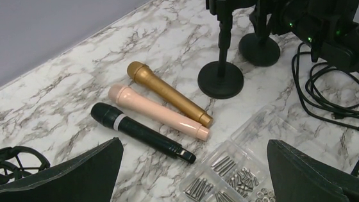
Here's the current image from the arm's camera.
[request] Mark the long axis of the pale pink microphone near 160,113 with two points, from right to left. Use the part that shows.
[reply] 208,137 and 110,88
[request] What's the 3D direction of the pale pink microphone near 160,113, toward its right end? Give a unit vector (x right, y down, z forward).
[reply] [0.86, 0.41, -0.29]
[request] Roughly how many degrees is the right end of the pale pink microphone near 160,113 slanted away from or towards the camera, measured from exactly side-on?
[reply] Towards the camera by 20°
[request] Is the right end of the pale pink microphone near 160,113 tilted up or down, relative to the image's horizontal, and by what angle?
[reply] Down by 26°
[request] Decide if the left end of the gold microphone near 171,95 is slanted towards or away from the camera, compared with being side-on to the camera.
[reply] Away from the camera
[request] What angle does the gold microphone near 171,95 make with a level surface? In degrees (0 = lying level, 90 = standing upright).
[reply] 5°
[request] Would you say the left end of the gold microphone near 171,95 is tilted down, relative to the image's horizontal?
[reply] Nope
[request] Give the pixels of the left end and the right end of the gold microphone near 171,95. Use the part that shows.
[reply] 129,64 and 211,124
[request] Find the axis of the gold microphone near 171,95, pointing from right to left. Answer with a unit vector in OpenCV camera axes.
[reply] [-0.75, -0.55, 0.37]
